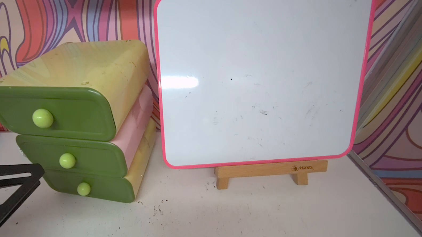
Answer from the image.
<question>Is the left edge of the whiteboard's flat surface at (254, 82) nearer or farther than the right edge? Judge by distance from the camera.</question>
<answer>nearer</answer>
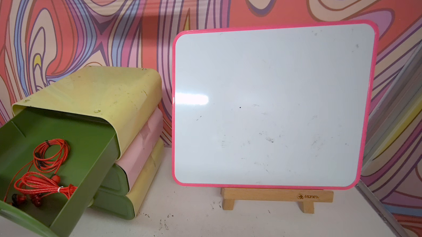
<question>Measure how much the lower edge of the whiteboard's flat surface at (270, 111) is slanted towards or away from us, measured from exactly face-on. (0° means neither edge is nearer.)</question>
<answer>towards by 3 degrees</answer>
